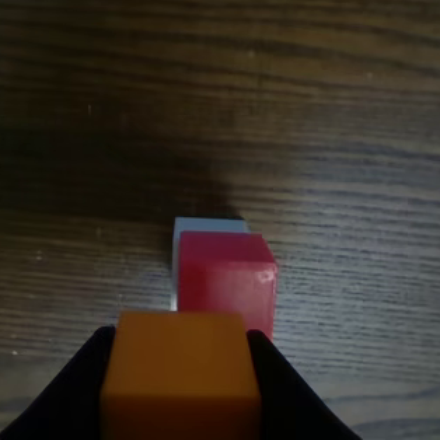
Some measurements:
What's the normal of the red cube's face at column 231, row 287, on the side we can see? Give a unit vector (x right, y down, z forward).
[0.11, 0.16, -0.98]
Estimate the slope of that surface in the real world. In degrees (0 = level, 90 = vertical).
5 degrees
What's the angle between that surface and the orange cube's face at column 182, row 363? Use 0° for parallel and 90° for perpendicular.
74 degrees
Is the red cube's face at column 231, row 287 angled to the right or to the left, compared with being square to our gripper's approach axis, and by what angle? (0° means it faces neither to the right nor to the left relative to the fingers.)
5 degrees to the right
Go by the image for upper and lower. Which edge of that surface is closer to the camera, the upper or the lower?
The upper edge
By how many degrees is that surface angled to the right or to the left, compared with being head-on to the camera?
8 degrees to the right
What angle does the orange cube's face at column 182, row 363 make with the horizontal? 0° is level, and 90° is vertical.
79 degrees
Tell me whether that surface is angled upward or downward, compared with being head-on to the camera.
Upward
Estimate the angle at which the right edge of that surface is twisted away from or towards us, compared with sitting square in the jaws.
3 degrees away from us
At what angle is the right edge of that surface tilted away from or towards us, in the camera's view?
4 degrees away from us
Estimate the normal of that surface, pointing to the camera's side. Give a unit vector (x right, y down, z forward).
[0.07, -0.91, -0.41]
